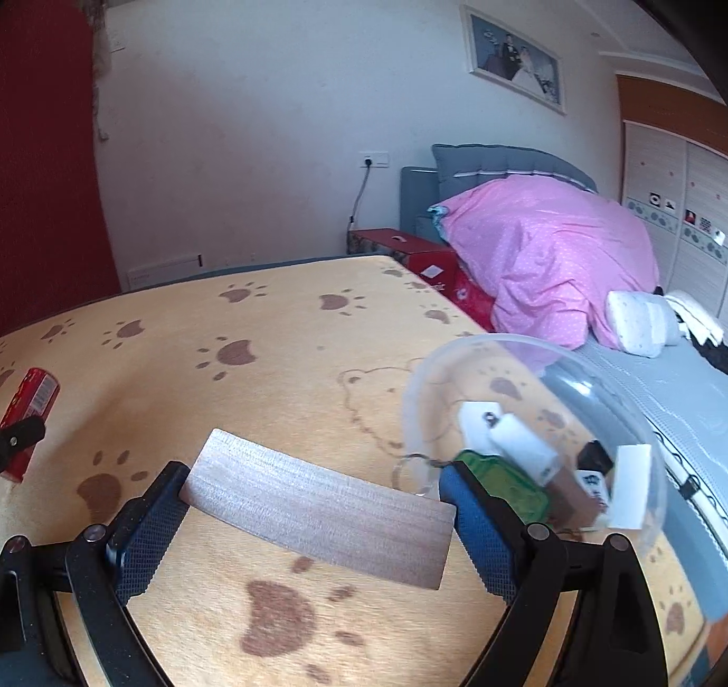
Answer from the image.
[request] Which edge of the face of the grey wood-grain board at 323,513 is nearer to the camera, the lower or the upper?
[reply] The lower edge.
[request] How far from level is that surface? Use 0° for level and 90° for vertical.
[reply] 17 degrees.
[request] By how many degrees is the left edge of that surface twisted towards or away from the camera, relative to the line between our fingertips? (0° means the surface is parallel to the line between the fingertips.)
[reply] 0 degrees.
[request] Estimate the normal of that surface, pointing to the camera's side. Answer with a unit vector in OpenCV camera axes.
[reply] x=0.12, y=-0.64, z=-0.76
